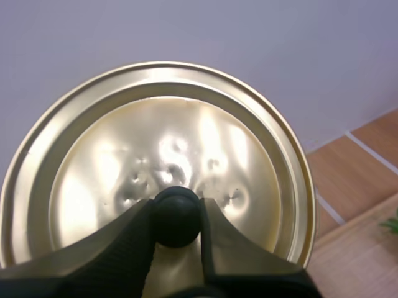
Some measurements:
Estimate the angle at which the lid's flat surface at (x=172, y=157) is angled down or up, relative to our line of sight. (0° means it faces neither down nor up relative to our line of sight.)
6 deg up
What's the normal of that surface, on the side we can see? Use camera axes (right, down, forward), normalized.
x=0.12, y=-0.14, z=-0.98
